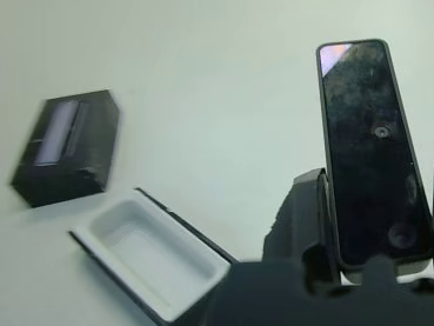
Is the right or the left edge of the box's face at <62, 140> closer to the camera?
the right edge
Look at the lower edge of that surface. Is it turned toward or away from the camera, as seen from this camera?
toward the camera
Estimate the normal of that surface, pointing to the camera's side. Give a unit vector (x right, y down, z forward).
(-0.25, -0.74, -0.63)
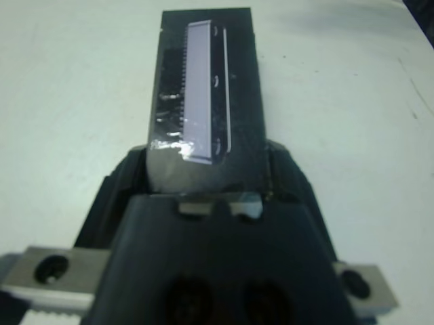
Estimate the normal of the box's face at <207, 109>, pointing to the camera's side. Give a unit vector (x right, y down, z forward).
(-0.01, -0.34, -0.94)
